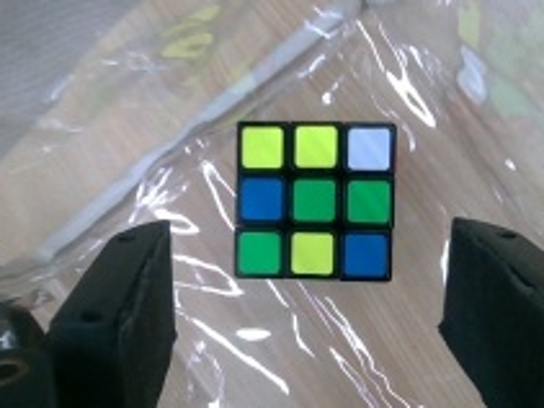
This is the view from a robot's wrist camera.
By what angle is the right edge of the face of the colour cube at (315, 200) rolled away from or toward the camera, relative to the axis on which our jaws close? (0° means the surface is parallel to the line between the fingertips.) 7 degrees toward
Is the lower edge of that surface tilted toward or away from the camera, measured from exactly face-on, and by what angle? 1 degree toward
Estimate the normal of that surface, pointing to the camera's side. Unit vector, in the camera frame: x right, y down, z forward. [-0.10, -0.01, -0.99]
